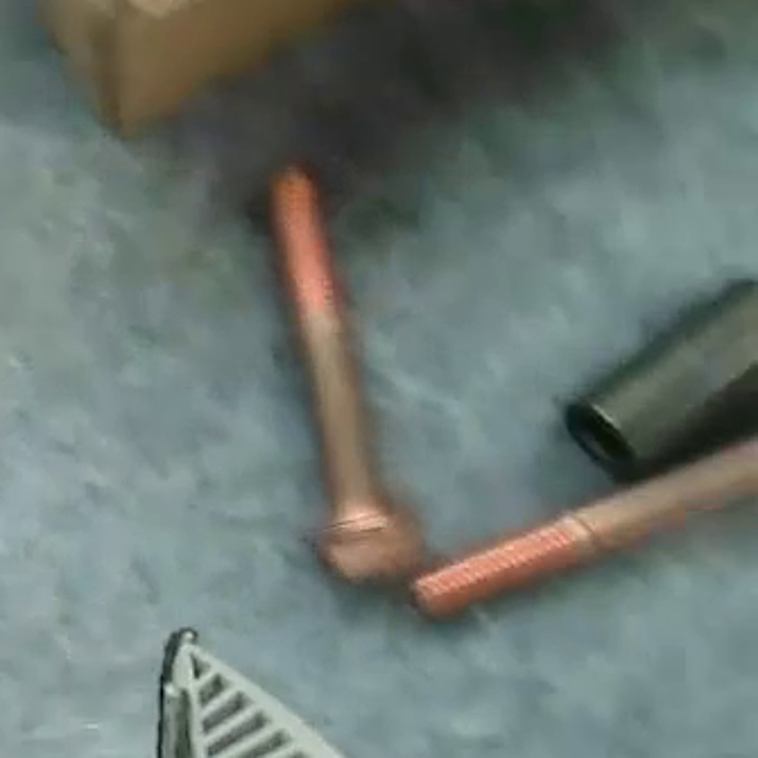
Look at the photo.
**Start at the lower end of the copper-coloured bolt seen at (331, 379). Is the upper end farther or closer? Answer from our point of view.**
farther

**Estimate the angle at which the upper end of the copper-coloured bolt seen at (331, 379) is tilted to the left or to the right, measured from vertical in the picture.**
left by 13°

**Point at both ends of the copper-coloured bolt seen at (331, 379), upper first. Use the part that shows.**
(285, 171) and (376, 581)

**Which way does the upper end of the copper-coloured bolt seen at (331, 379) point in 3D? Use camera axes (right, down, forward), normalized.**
(-0.23, -0.96, 0.16)

